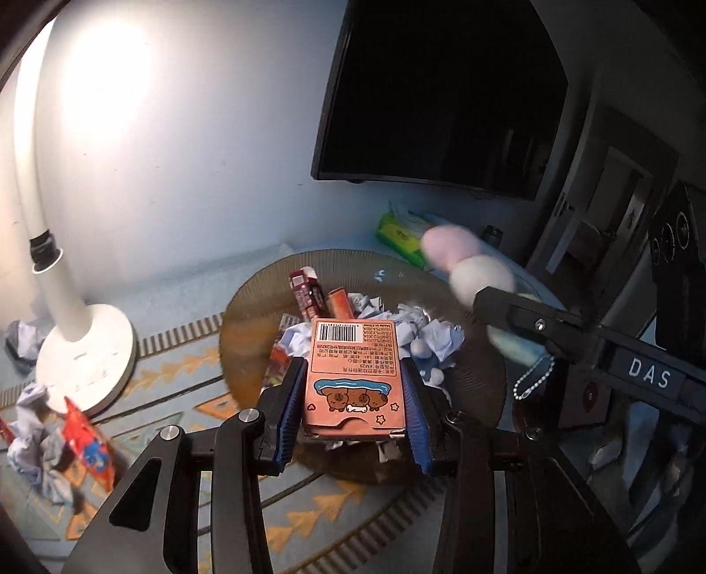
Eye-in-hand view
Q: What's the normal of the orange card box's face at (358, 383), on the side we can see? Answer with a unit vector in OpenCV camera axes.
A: [0.08, -0.70, -0.71]
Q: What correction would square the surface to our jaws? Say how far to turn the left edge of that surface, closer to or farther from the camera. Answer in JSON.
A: {"turn": "farther", "degrees": 3}
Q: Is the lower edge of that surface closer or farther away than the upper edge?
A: Closer.
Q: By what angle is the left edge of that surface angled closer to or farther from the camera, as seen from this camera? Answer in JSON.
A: {"direction": "closer", "degrees": 6}
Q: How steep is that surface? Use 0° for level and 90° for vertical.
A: 10°.
